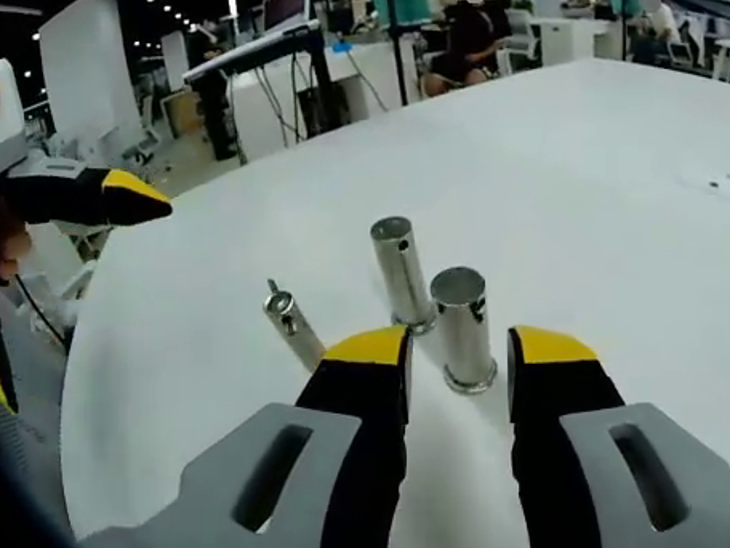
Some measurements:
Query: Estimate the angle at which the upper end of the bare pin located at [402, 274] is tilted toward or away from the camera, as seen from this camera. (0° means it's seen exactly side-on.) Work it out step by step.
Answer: Ends: upper [386, 217]; lower [419, 330]
Axis, lower to upper (right, down, forward): (-0.27, -0.74, -0.62)
Result: Toward the camera by 42°
